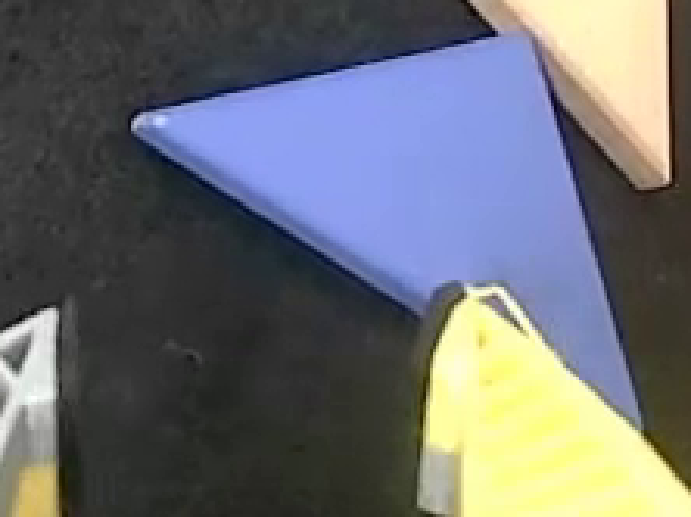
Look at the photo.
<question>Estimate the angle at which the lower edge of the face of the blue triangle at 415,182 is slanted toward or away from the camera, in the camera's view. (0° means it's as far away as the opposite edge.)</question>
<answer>8° toward</answer>
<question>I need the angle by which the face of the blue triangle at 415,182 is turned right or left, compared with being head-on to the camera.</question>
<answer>19° right</answer>
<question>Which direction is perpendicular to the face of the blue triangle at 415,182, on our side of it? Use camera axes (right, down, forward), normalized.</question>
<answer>[0.28, -0.07, -0.96]</answer>
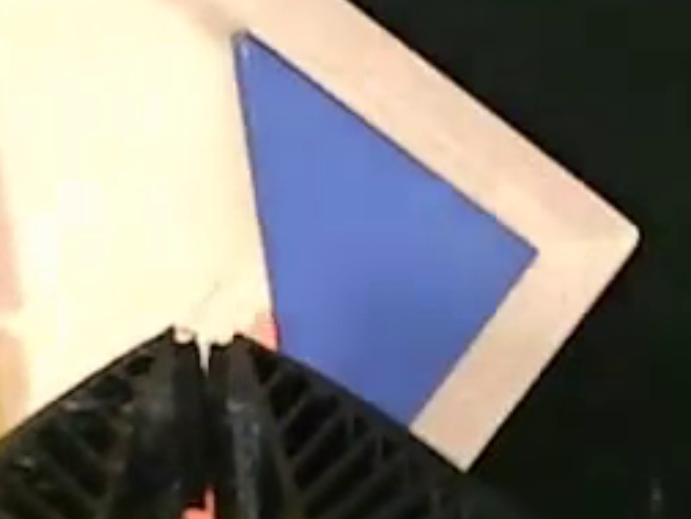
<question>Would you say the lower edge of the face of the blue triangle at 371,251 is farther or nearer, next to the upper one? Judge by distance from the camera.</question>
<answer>Farther</answer>
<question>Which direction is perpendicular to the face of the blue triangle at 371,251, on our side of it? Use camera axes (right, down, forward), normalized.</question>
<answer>[0.12, 0.15, -0.98]</answer>
